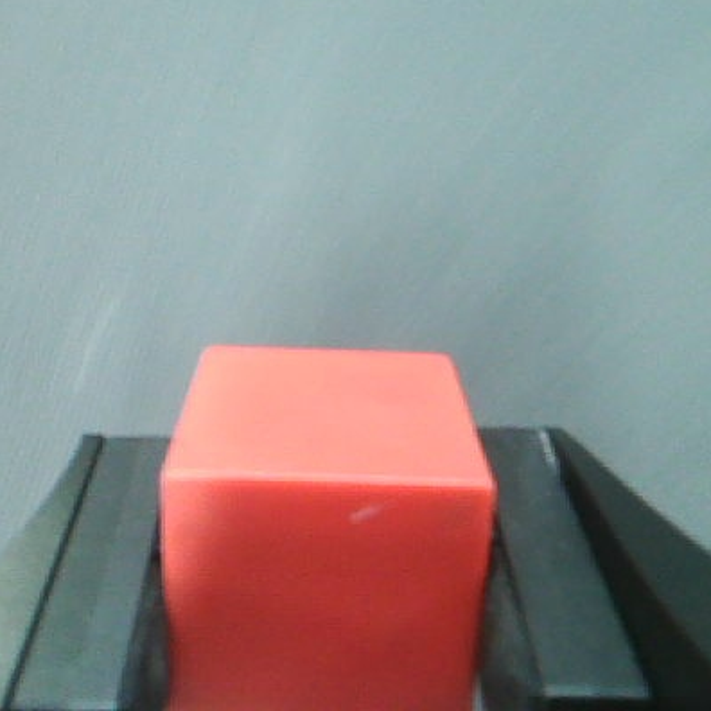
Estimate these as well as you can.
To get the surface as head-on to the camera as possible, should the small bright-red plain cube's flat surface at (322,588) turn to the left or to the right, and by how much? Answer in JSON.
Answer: {"turn": "left", "degrees": 2}
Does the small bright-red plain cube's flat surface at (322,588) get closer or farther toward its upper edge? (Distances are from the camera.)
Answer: Closer
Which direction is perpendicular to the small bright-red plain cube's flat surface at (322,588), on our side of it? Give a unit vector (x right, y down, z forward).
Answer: (0.07, 0.46, -0.89)
